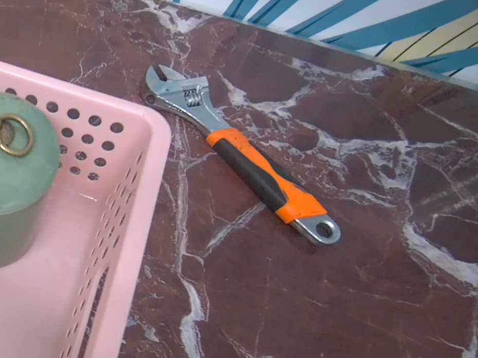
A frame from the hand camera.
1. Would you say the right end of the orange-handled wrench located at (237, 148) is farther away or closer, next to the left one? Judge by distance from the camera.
Closer.
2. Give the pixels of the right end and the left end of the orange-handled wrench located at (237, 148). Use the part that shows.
(333, 244) and (152, 63)
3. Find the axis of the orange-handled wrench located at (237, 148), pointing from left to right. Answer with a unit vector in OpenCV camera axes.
(0.65, 0.75, -0.12)
